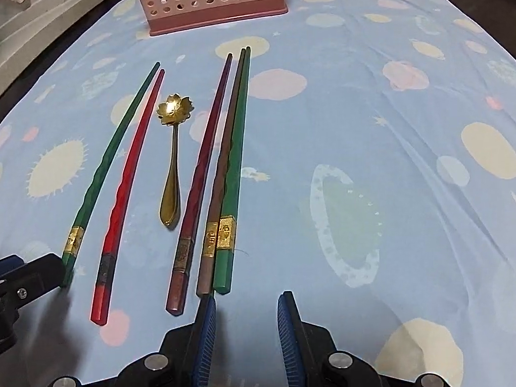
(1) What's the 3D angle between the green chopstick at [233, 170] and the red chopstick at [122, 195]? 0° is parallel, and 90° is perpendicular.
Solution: 5 degrees
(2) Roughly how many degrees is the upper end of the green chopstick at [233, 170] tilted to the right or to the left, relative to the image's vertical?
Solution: right by 6 degrees
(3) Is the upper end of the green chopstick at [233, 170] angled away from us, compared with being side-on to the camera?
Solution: yep
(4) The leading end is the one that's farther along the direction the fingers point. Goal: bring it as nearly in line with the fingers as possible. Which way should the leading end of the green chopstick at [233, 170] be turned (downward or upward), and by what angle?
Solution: turn it down by 44 degrees
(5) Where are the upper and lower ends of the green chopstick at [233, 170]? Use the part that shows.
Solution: [248, 47] and [221, 293]
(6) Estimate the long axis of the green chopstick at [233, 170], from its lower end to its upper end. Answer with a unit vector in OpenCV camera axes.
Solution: x=0.04, y=-0.79, z=0.62
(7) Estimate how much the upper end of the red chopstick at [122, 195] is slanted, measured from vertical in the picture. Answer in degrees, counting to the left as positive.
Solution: -14
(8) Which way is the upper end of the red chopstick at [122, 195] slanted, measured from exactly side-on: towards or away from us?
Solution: away
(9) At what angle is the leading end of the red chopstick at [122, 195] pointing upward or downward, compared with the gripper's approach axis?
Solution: up by 43 degrees
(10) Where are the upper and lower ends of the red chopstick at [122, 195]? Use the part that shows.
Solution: [163, 69] and [97, 325]
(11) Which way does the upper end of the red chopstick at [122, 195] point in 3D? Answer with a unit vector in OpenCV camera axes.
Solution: x=-0.05, y=-0.78, z=0.63
